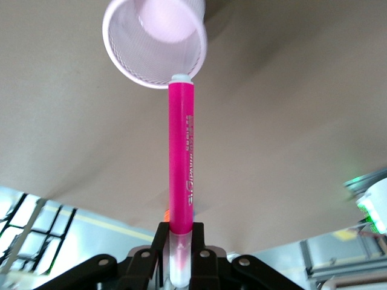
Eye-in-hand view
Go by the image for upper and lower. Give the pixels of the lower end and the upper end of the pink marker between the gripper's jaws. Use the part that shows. (x=180, y=287) and (x=181, y=74)
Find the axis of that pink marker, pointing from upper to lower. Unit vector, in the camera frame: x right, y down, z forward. [-0.01, 0.99, 0.15]
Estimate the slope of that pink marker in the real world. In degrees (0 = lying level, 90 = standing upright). 41 degrees
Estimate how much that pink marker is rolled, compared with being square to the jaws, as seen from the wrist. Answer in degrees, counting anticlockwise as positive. -2
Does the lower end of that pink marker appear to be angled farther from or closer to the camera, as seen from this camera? Farther
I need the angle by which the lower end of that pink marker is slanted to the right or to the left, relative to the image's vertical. 0 degrees
